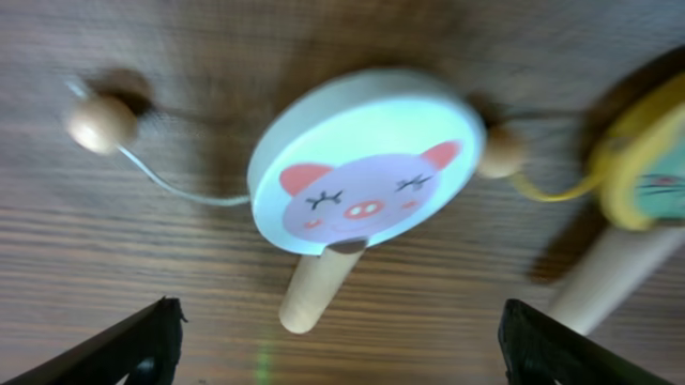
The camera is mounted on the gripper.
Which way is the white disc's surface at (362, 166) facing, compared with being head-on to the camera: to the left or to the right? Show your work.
Normal (right, down, forward): [0.27, 0.76, -0.59]
Result: Right
